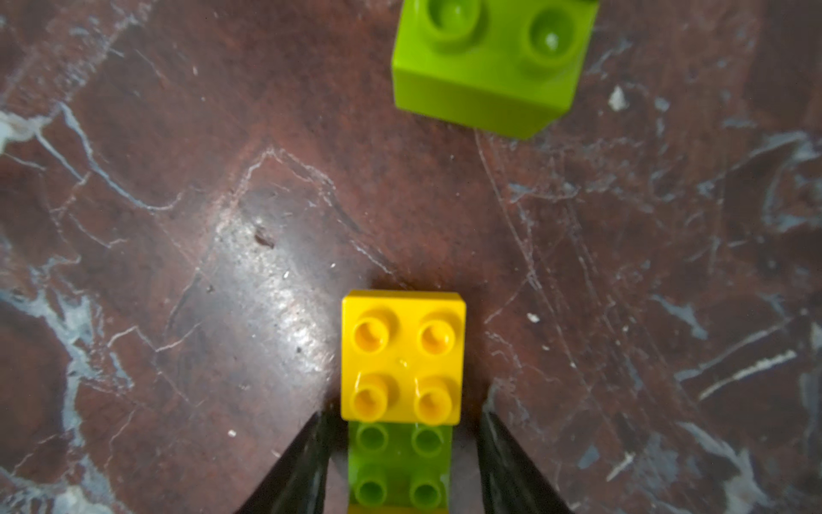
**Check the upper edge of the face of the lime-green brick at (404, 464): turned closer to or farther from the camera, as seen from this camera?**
closer to the camera

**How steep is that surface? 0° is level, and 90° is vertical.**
2 degrees

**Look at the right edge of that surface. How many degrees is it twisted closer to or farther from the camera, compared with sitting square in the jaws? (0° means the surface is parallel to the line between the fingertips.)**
0 degrees

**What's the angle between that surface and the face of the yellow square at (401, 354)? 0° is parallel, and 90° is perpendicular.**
5 degrees

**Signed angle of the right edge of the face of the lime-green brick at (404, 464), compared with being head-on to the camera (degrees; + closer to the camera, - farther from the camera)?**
0

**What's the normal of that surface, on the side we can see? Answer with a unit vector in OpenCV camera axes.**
(0.03, 0.14, -0.99)

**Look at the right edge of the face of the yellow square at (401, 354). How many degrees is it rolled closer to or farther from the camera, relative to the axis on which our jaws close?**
0 degrees

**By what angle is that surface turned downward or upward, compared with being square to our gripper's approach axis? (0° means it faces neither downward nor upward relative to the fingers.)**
upward by 23 degrees

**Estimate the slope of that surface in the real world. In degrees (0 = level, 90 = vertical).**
3 degrees

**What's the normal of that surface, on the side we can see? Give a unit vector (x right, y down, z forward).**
(0.02, 0.06, -1.00)

